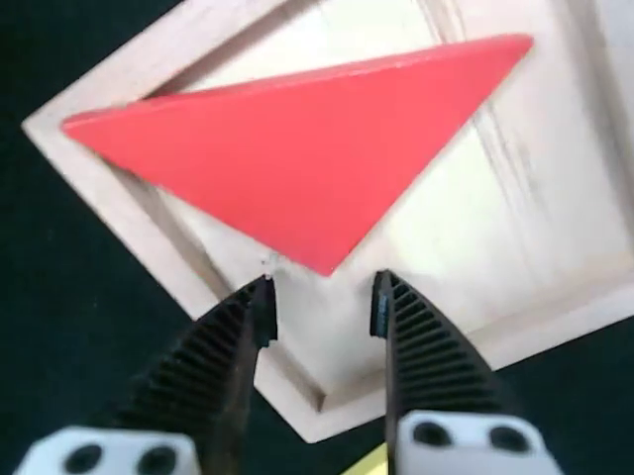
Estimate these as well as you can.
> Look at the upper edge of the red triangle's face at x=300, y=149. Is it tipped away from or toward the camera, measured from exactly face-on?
Toward
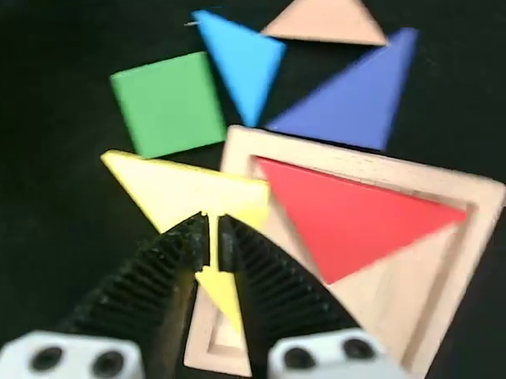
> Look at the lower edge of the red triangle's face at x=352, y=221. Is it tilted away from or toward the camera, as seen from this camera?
Away
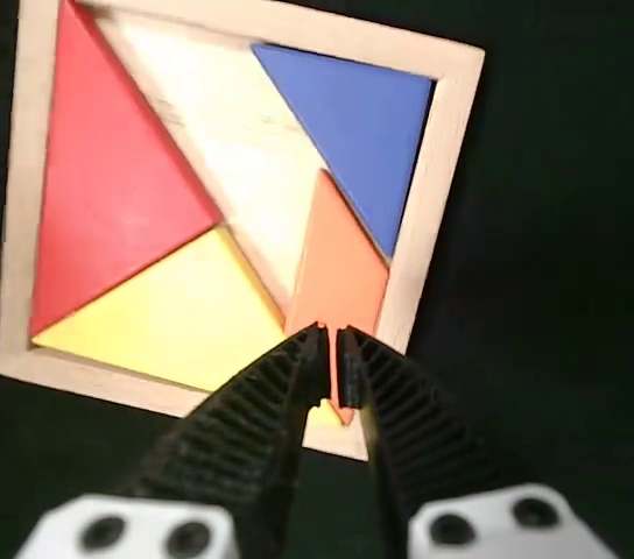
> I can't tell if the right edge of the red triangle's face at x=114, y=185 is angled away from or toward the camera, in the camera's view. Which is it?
Toward
